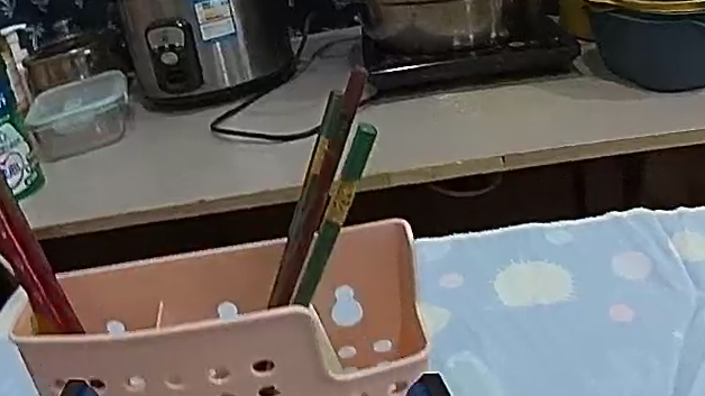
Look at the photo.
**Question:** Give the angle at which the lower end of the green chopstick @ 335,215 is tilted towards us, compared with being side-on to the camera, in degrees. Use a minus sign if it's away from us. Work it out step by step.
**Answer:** Ends: lower 300,305; upper 369,124
Axis, upper to lower (right, down, forward): x=-0.34, y=0.87, z=0.34
Result: -22

